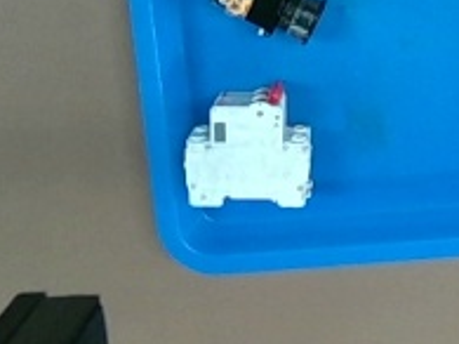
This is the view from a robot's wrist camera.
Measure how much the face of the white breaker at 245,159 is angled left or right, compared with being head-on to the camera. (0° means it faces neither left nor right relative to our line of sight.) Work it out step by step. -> Normal (right, down, forward): x=-0.15, y=0.32, z=-0.94
Result: left by 8 deg
